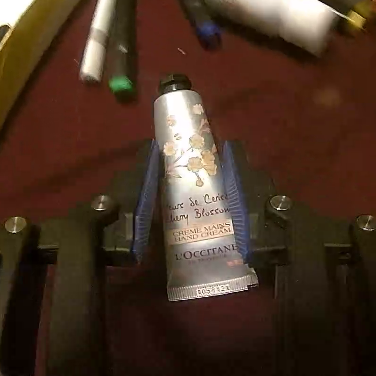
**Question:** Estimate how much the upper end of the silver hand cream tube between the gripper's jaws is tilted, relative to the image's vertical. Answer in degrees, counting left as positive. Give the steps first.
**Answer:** Ends: upper x=173, y=74; lower x=211, y=298
Result: 10

